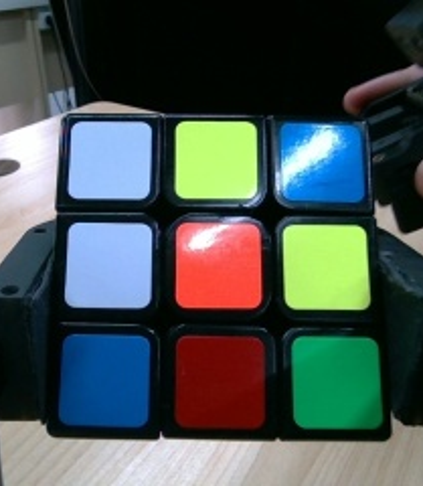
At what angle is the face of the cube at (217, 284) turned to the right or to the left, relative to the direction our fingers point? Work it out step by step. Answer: Normal (right, down, forward): (0.10, -0.19, -0.98)
Fingers: (-0.12, -0.30, 0.95)
Result: To the left by 1°
